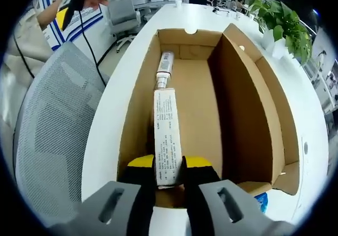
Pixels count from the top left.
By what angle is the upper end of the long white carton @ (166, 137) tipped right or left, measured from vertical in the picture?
4 degrees left
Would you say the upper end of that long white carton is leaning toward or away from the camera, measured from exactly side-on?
Away
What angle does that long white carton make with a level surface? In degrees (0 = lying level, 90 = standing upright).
0 degrees
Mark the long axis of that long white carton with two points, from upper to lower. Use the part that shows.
(163, 88) and (170, 185)
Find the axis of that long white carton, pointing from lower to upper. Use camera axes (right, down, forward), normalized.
x=-0.08, y=-0.90, z=0.42
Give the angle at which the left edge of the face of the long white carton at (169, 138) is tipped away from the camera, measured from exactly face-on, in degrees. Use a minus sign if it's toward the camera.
1
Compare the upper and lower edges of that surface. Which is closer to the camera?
Lower
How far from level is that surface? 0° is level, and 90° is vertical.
2 degrees
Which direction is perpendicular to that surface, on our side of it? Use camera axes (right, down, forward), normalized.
x=-0.02, y=-0.42, z=-0.91
